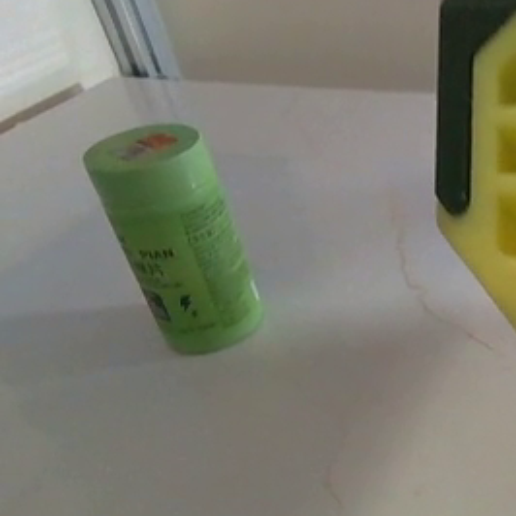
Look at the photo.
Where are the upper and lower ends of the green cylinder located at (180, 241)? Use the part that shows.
(131, 129) and (227, 346)
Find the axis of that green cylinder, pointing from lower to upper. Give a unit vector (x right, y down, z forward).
[-0.29, -0.83, -0.48]
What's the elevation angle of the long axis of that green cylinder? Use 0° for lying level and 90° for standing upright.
88 deg
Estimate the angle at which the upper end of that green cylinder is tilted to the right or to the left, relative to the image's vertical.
to the left by 24 deg
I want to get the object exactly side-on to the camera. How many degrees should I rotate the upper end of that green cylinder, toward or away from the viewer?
turn it away from the viewer by 27 deg
